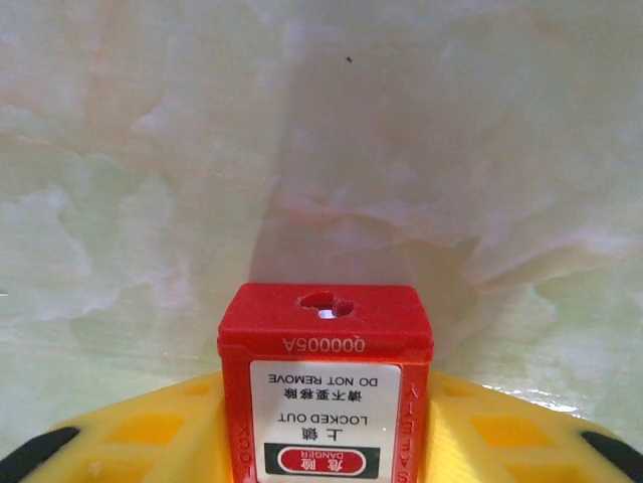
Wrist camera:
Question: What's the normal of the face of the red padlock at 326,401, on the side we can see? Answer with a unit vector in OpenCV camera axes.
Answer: [-0.03, 0.30, -0.95]

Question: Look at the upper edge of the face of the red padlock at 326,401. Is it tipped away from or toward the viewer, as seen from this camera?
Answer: toward

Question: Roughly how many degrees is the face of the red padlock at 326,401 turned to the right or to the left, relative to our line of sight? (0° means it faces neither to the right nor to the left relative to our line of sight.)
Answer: left by 2°

